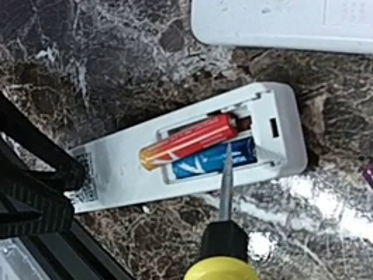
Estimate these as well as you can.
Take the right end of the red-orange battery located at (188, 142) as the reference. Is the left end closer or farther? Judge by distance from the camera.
Farther

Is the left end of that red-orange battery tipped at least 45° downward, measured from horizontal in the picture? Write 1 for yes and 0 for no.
0

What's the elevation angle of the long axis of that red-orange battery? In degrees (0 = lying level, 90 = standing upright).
9°

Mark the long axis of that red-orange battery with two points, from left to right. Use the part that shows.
(141, 163) and (236, 120)

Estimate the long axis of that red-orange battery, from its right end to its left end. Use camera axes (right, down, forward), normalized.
[-0.77, 0.34, 0.53]

